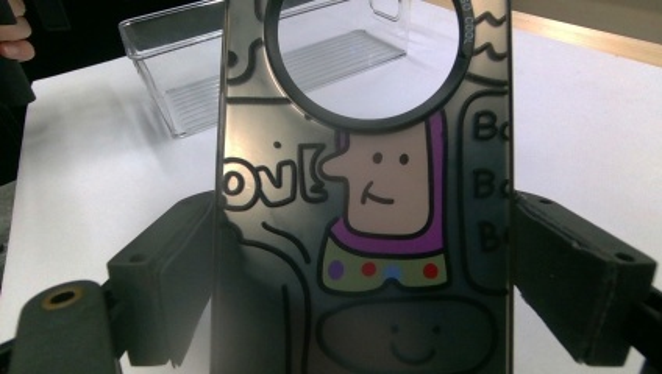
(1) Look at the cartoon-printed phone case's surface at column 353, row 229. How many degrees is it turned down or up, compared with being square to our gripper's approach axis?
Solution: 20° up
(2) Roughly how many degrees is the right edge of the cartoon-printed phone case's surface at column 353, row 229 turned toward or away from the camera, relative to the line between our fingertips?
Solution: 2° toward
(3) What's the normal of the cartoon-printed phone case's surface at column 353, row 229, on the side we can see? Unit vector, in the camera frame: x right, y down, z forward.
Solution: [-0.02, -0.03, -1.00]
